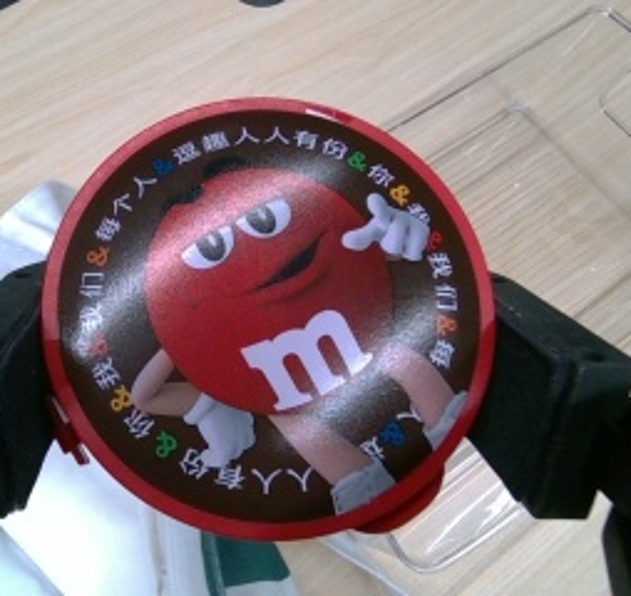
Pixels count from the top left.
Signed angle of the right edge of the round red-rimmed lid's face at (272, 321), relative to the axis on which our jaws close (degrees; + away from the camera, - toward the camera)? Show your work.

Normal (right, down, forward): x=0.18, y=-0.20, z=-0.96
Line between the fingertips: x=0.98, y=0.00, z=0.18
Result: 1

